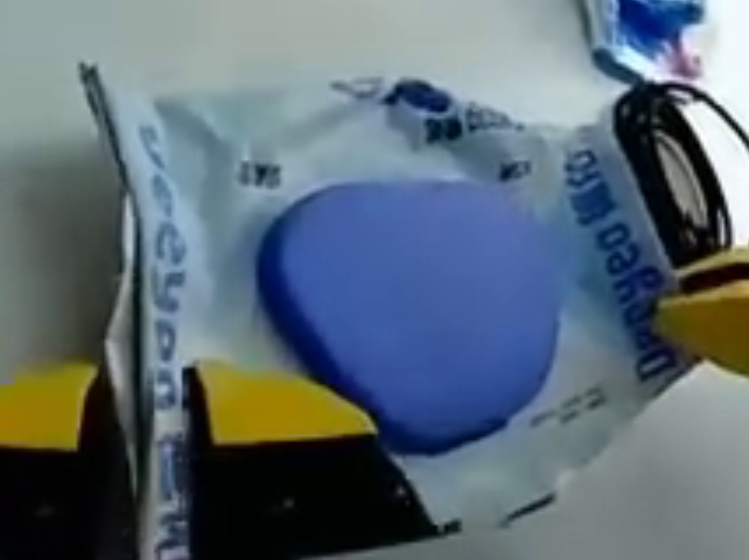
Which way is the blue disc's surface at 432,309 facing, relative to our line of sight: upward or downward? Up
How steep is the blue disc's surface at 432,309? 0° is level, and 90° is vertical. 3 degrees
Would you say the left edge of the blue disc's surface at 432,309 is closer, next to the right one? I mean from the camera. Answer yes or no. Yes
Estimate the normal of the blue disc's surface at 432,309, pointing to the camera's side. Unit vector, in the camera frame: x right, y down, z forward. (0.60, -0.29, -0.74)
